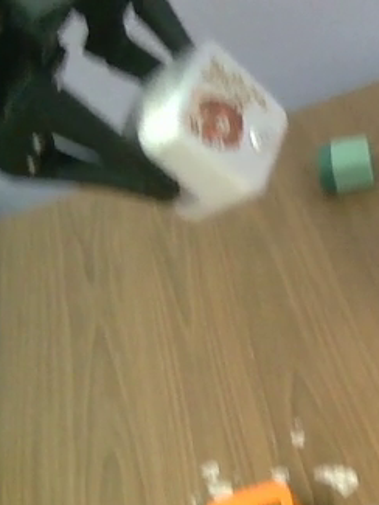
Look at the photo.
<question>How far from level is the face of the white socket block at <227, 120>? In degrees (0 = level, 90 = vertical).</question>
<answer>66°.</answer>
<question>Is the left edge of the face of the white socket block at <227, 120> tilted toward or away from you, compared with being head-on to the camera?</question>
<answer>Toward me.</answer>
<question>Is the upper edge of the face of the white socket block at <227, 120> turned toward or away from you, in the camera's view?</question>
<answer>Away from me.</answer>
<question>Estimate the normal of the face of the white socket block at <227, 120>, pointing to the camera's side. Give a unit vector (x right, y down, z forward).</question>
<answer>(0.55, -0.17, -0.82)</answer>
